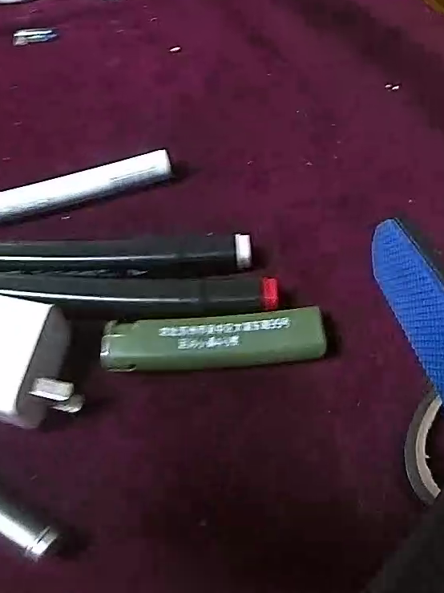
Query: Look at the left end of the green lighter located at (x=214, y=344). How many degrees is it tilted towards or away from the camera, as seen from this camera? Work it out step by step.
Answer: Ends: left (x=100, y=350); right (x=326, y=329)
Axis, right to left (right, down, forward): x=-0.99, y=0.10, z=0.04
Result: away by 4 deg
